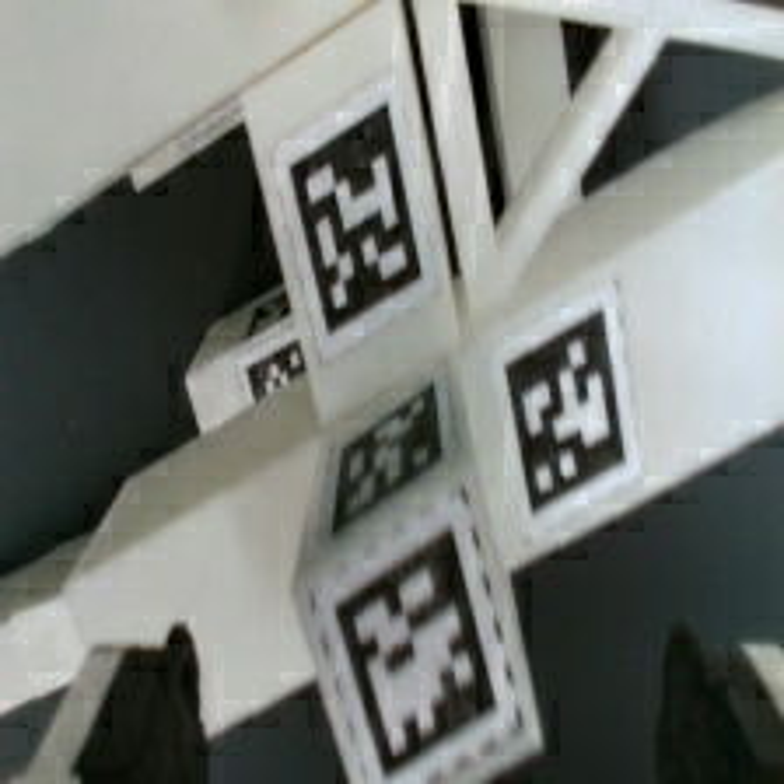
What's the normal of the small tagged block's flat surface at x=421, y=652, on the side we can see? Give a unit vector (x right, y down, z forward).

x=-0.01, y=0.29, z=-0.96

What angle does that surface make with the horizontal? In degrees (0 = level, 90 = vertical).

3 degrees

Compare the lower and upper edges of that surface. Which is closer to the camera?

upper

